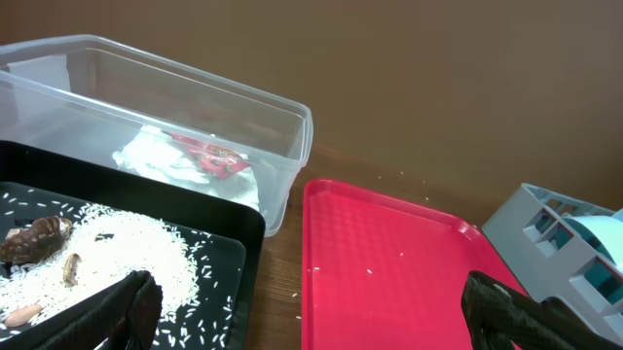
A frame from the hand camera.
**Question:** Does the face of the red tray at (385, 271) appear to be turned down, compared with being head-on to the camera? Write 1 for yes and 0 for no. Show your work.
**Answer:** Normal (right, down, forward): [0.33, -0.81, -0.48]
Result: 0

